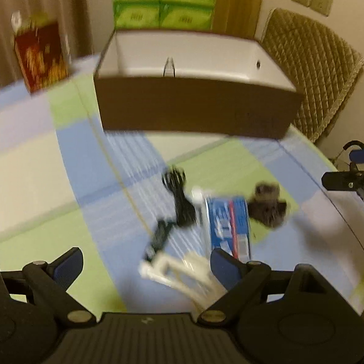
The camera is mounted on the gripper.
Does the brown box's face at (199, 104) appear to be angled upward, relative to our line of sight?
Nope

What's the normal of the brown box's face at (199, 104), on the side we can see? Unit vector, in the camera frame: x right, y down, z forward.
x=0.06, y=0.84, z=-0.55

